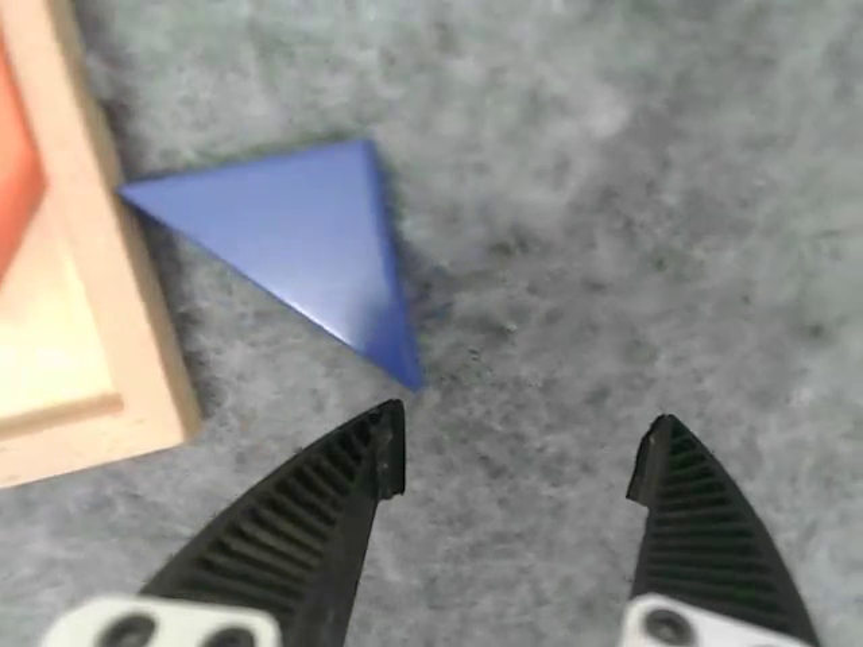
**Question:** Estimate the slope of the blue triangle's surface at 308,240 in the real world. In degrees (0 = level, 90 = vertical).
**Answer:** 1°

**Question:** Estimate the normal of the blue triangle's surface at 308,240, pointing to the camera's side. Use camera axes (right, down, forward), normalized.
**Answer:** [0.01, 0.19, -0.98]

